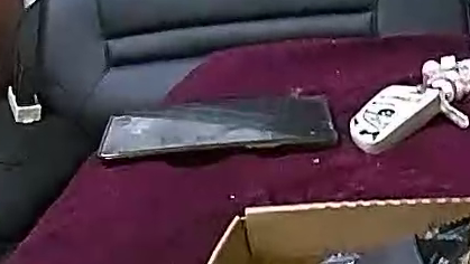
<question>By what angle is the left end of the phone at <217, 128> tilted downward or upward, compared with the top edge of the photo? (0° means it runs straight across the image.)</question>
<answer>downward by 5°</answer>
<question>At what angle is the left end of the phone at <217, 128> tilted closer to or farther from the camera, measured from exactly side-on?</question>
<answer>0°</answer>
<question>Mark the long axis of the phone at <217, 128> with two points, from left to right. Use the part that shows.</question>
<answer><97, 142> and <337, 121></answer>
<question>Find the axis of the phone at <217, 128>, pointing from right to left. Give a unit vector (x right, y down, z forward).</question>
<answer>x=-1.00, y=0.07, z=-0.02</answer>
